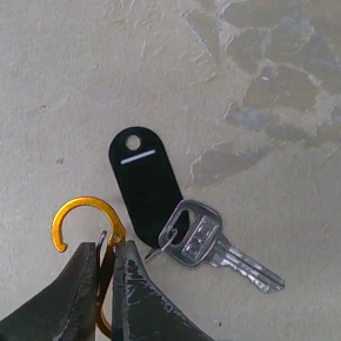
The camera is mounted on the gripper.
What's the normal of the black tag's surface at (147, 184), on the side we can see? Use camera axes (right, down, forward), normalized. x=0.11, y=-0.10, z=-0.99
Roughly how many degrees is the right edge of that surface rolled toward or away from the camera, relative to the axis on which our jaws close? Away from the camera by 1°.
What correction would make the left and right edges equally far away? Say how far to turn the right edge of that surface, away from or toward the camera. Turn it toward the camera by 4°.
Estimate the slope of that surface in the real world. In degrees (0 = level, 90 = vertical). 1°.
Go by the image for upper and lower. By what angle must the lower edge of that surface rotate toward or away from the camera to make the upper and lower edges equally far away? Turn it away from the camera by 4°.
